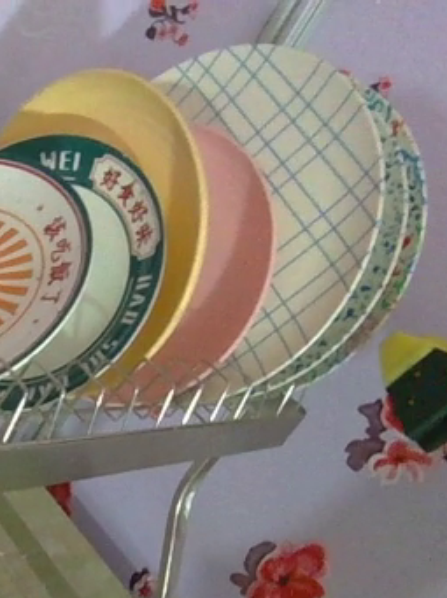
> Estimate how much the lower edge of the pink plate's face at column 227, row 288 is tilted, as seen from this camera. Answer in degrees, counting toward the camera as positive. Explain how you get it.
Normal (right, down, forward): x=-0.50, y=-0.27, z=-0.82
Result: 19
